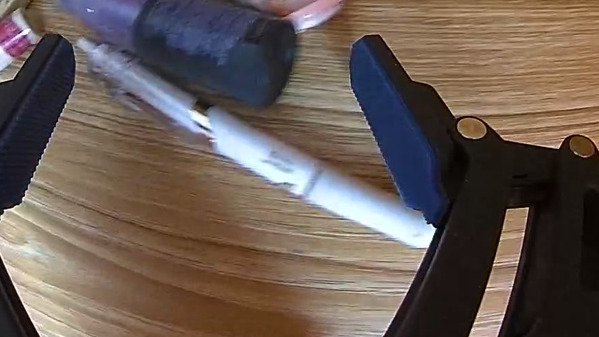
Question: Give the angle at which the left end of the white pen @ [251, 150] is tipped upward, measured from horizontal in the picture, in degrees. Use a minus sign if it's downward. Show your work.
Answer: Ends: left [79, 40]; right [434, 234]
Result: 29

